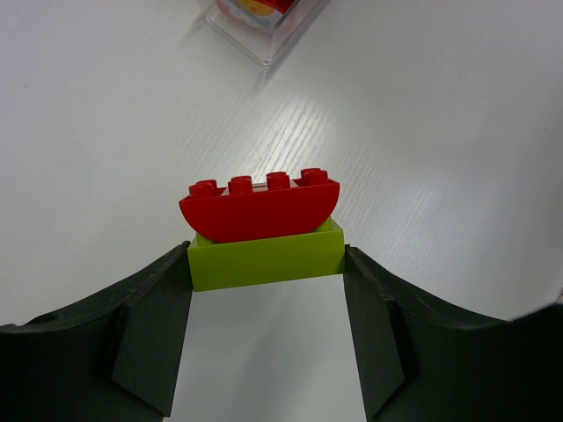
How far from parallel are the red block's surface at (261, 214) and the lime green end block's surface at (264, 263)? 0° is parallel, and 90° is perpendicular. 2°
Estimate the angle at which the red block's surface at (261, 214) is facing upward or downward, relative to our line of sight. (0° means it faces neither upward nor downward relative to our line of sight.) downward by 13°
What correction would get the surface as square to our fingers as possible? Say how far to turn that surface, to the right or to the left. turn it to the left by 3°
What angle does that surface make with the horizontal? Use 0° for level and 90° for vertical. 17°
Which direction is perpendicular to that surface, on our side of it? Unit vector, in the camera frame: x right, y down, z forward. [0.04, 0.22, -0.97]
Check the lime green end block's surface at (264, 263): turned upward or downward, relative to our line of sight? downward
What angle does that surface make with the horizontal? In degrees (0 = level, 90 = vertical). 16°
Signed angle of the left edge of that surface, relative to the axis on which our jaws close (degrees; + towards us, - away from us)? 5
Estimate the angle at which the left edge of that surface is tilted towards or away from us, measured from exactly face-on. towards us by 2°
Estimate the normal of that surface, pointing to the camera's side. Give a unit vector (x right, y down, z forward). [0.07, 0.22, -0.97]
